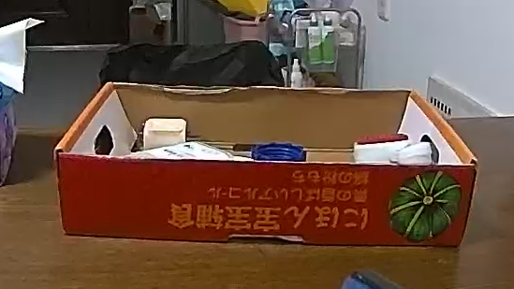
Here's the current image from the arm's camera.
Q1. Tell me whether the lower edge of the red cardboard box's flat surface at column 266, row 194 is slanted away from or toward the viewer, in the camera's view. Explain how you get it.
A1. Normal (right, down, forward): x=0.02, y=0.37, z=-0.93
Result: Away from the viewer

